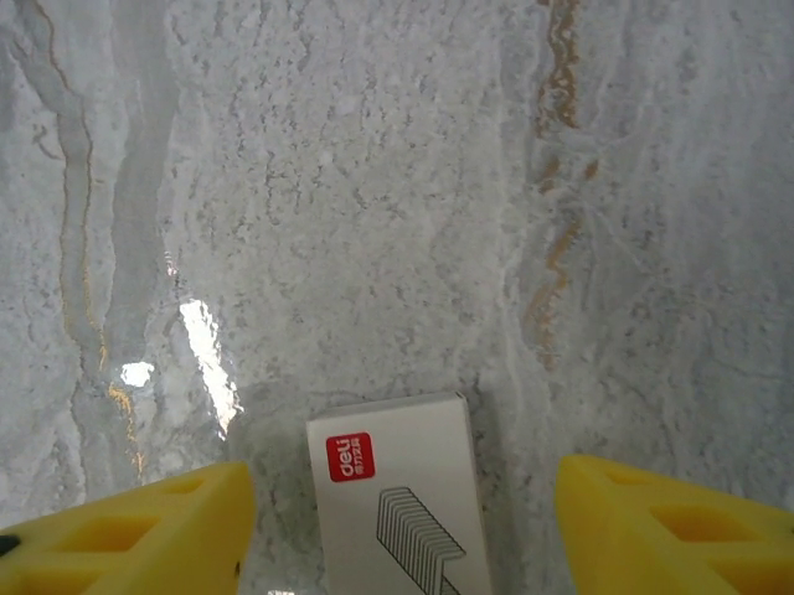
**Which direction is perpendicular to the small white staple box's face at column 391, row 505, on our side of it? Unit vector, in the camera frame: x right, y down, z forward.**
(-0.04, -0.03, -1.00)

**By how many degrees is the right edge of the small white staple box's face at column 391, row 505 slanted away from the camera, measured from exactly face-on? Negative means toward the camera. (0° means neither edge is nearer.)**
-3

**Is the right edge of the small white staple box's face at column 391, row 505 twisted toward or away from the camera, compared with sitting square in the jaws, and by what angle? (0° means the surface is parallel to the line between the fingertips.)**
2 degrees toward the camera

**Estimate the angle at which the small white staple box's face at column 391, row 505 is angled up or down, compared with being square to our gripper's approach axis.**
27 degrees up

